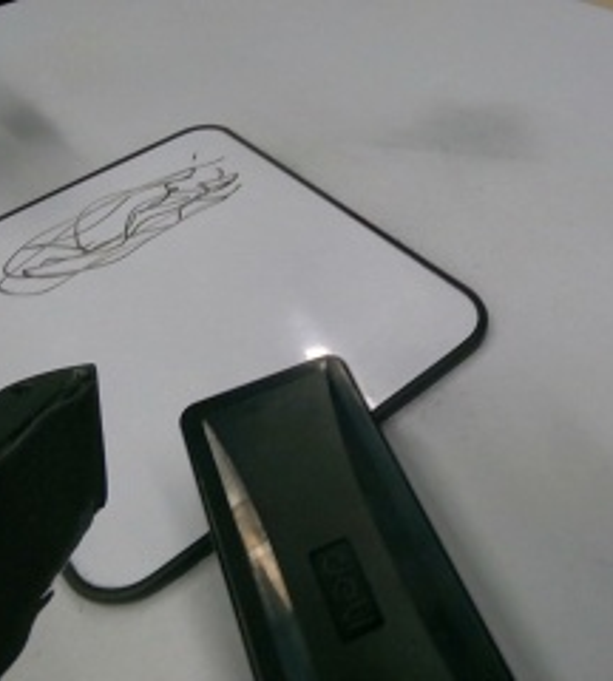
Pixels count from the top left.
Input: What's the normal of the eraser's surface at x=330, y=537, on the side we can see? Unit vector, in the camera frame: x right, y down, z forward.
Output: [-0.12, -0.63, -0.77]
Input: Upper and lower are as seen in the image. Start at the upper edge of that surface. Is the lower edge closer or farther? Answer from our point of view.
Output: Closer
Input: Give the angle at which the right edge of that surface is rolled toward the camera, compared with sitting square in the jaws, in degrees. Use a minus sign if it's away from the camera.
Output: 5
